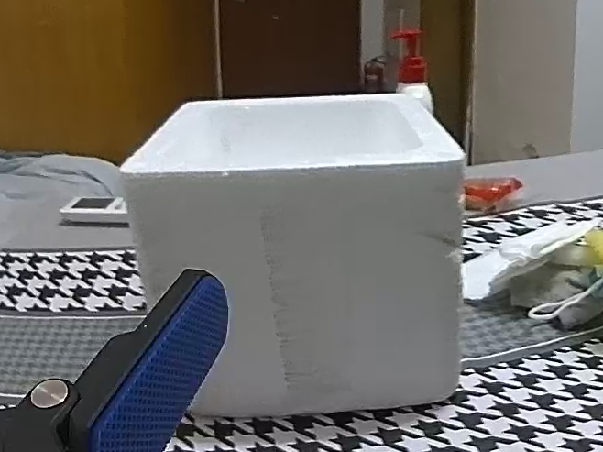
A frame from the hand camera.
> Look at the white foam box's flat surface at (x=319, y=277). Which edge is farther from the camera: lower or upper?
the lower edge
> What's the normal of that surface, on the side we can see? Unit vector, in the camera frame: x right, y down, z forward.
x=-0.01, y=0.41, z=-0.91
